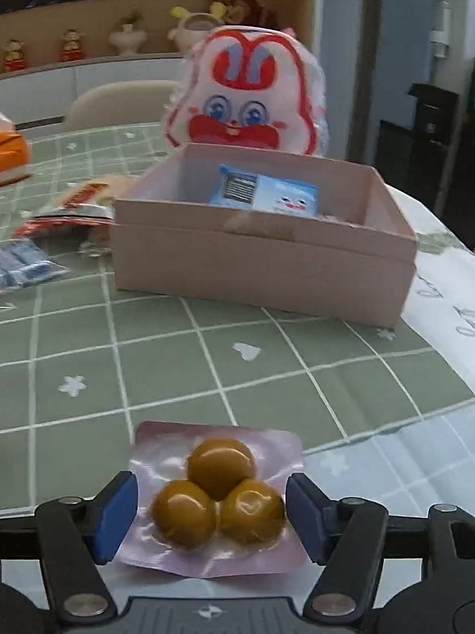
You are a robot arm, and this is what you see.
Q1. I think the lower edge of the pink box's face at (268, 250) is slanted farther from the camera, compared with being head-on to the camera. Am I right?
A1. yes

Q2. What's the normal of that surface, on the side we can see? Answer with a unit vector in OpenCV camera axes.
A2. (-0.13, 0.51, -0.85)

